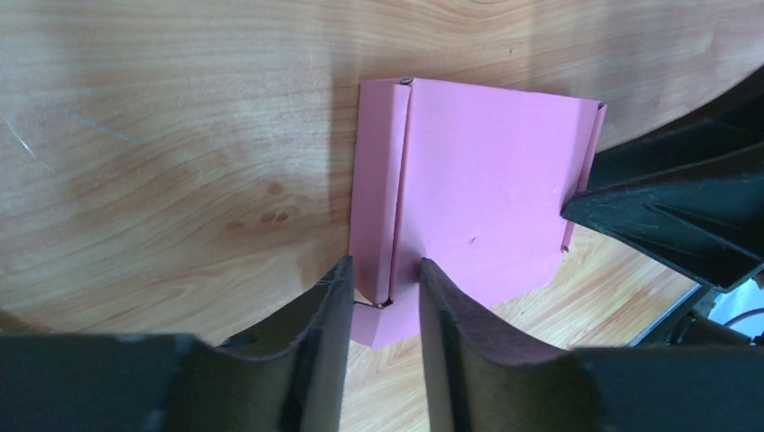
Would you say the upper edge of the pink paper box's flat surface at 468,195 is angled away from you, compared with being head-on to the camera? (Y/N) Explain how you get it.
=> Normal (right, down, forward): x=0.56, y=0.31, z=-0.77
Result: N
